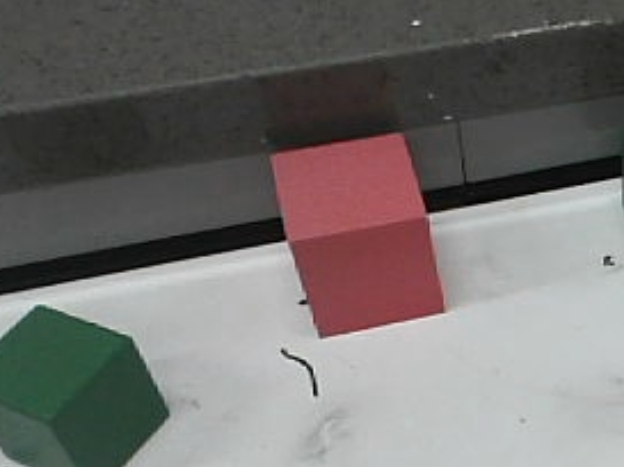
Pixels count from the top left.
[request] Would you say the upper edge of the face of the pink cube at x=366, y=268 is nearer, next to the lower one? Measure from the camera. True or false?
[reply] true
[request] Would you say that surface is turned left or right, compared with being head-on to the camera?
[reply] right
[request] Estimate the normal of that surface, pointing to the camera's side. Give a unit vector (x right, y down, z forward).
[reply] [0.12, 0.64, -0.76]
